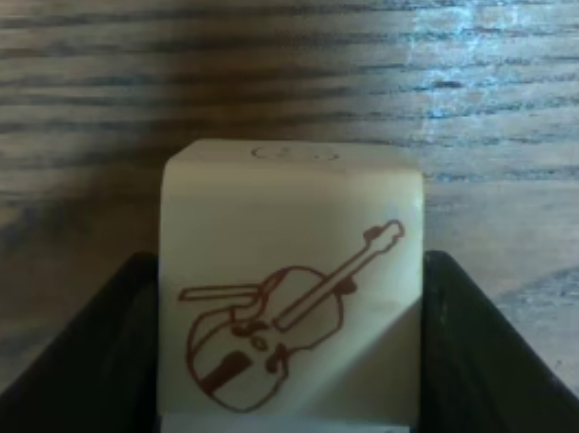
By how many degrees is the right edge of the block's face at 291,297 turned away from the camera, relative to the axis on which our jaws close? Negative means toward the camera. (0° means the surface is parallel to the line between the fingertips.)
-2

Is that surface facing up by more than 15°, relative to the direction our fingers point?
Yes.

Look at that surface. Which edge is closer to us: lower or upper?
Upper.

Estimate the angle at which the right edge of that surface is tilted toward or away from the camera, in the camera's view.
Toward by 1°.

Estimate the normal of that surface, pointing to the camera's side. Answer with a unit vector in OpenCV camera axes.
(-0.02, 0.23, -0.97)

